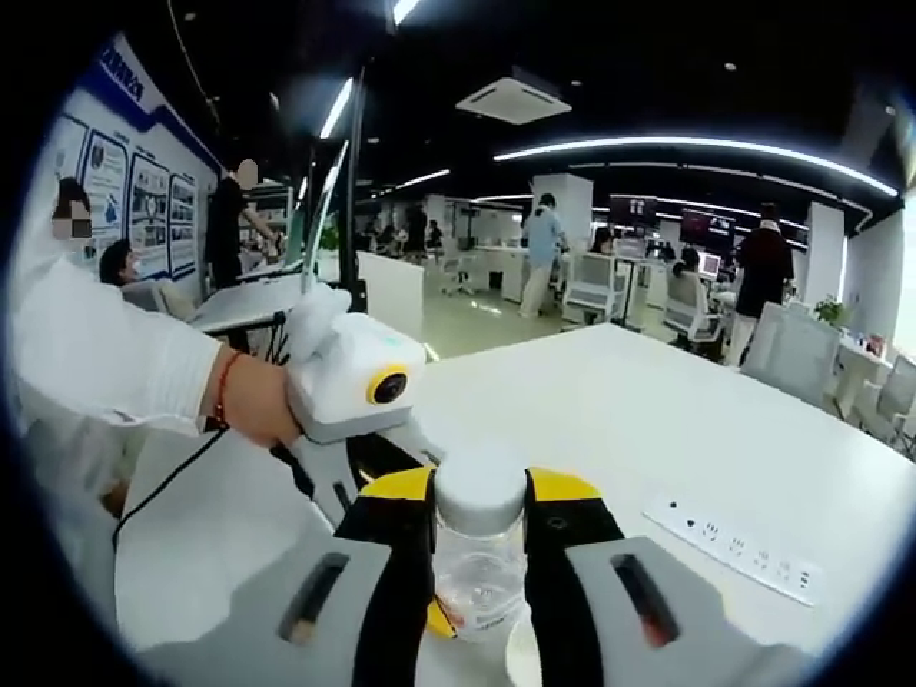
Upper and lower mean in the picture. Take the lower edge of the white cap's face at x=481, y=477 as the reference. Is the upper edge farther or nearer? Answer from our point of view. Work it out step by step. Normal (right, down, forward): [0.03, -0.76, -0.65]
Result: farther
